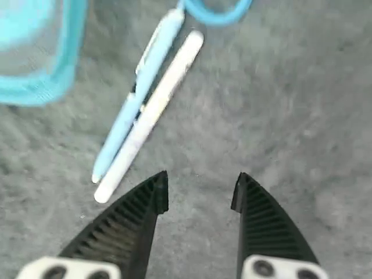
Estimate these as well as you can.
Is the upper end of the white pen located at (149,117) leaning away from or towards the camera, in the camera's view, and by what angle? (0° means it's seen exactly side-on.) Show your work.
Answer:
Ends: upper (200,32); lower (97,202)
Axis, lower to upper (right, down, forward): (0.53, -0.83, -0.17)
Result: Towards by 11°
